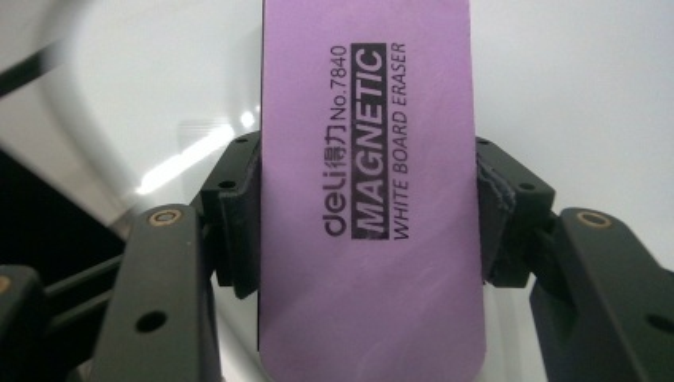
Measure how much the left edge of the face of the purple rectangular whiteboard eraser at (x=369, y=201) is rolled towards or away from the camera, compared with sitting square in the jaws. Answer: 0°.
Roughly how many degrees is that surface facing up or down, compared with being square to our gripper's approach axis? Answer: 23° up.
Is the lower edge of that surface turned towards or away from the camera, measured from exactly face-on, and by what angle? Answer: 3° towards.
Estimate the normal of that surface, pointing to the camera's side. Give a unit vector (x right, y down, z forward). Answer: [0.01, -0.09, -1.00]
